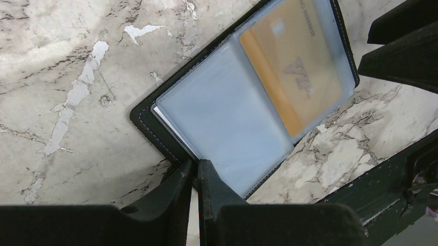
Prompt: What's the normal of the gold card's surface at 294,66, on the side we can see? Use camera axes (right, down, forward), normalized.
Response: (0.41, 0.22, -0.89)

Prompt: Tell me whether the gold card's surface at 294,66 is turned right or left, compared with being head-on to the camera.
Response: right

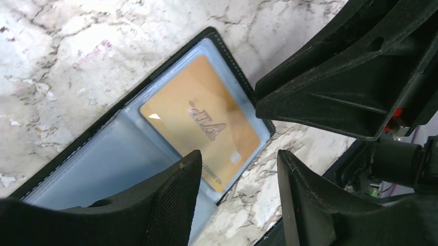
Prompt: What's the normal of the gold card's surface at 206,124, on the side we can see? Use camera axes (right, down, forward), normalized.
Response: (0.57, 0.11, -0.81)

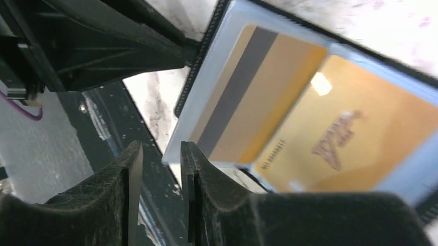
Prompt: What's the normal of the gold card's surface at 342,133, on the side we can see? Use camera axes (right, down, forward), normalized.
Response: (-0.54, 0.19, -0.82)

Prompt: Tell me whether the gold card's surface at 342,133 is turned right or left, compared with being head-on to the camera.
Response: left

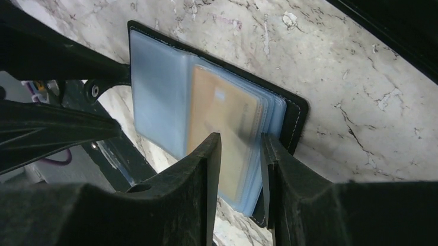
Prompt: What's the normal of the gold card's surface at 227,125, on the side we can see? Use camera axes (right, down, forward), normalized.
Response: (-0.69, 0.34, -0.64)

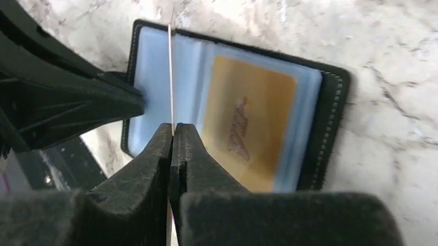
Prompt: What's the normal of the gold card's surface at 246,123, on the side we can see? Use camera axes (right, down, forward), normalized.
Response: (-0.64, 0.12, -0.76)

